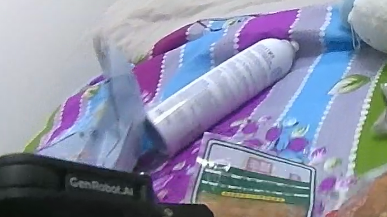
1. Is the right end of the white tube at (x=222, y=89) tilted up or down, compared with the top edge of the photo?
Up
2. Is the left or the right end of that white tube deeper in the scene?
Right
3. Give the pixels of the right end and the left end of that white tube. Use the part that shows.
(x=294, y=42) and (x=153, y=141)
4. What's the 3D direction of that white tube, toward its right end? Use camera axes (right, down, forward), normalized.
x=0.76, y=-0.53, z=0.37
